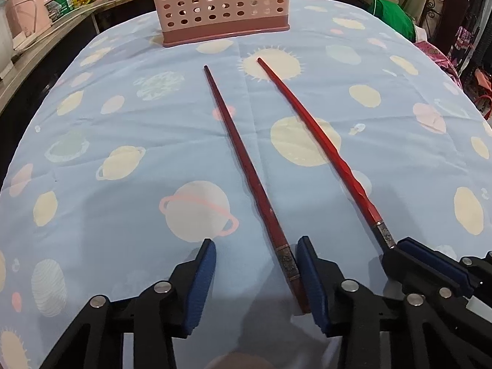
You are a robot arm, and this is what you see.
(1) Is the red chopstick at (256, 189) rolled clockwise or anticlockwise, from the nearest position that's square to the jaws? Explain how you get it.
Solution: Ends: upper (205, 65); lower (308, 312)
Axis, lower to upper (right, down, forward): (-0.32, -0.81, 0.49)
Fingers: (0.03, -0.27, 0.96)
Result: anticlockwise
